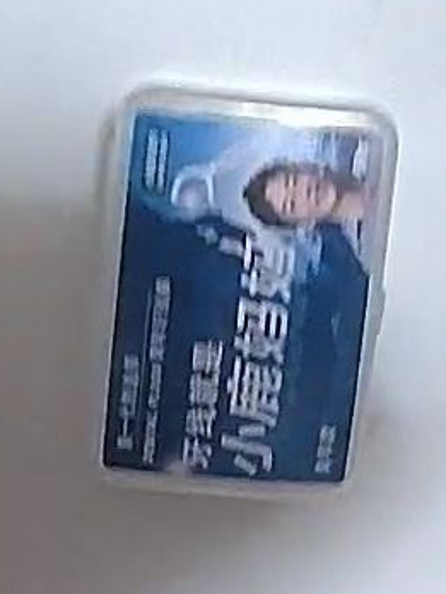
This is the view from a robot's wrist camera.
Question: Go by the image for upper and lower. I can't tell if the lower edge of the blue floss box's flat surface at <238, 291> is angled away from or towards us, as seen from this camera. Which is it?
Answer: away from us

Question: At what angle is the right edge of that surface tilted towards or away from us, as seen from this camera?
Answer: 4 degrees away from us

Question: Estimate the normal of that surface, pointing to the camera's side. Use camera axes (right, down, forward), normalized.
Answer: x=0.05, y=0.20, z=-0.98

